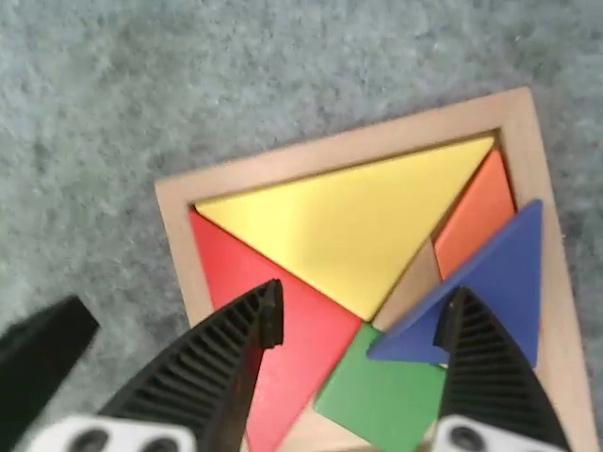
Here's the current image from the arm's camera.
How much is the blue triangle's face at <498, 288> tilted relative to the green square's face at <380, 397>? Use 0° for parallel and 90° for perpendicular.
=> 6 degrees
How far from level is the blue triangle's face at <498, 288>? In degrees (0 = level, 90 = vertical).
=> 7 degrees
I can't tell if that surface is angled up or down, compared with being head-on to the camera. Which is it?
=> down
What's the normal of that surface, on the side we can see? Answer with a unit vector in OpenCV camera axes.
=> [-0.08, 0.16, -0.98]
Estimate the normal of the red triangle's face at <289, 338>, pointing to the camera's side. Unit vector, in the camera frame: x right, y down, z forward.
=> [-0.19, 0.11, -0.97]
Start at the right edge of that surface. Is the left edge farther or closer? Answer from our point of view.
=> farther
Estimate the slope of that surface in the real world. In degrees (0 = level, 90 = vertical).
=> 1 degree
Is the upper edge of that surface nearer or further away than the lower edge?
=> nearer
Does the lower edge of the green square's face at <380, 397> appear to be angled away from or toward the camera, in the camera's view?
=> away
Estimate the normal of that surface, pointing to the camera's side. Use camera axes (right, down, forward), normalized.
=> [-0.18, 0.11, -0.98]
